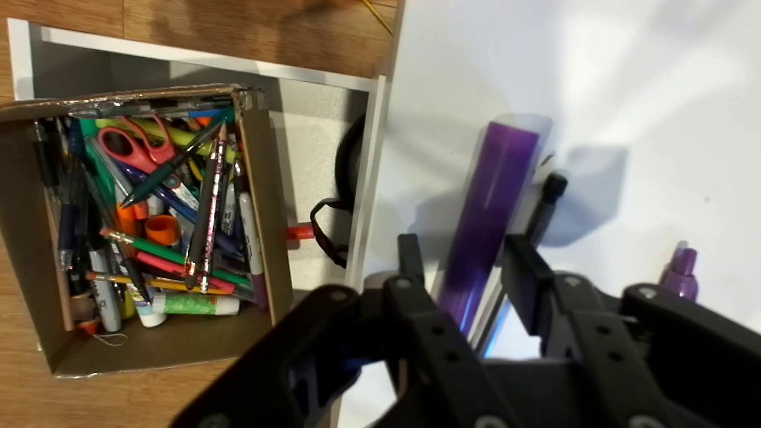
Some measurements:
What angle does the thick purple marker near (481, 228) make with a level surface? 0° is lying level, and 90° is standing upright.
0°.
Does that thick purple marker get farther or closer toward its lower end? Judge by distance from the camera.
Farther.
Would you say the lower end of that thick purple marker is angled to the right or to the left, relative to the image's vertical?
To the left.
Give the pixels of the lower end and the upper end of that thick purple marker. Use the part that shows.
(448, 327) and (516, 128)
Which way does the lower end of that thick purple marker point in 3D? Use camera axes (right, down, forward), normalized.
(-0.25, 0.93, 0.26)
